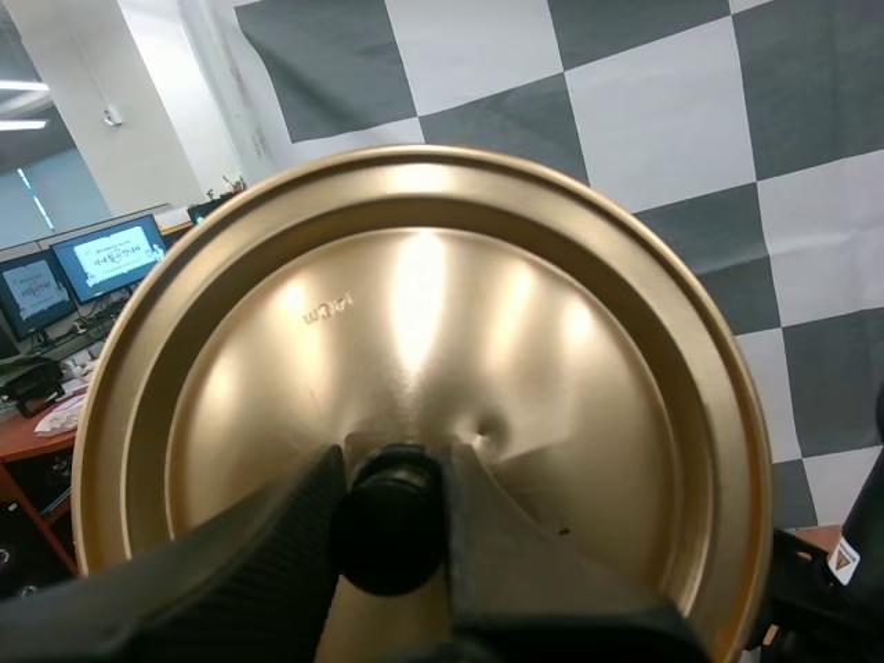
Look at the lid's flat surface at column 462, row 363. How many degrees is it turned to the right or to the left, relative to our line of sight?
0°
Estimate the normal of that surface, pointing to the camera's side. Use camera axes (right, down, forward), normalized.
x=-0.04, y=-0.05, z=-1.00
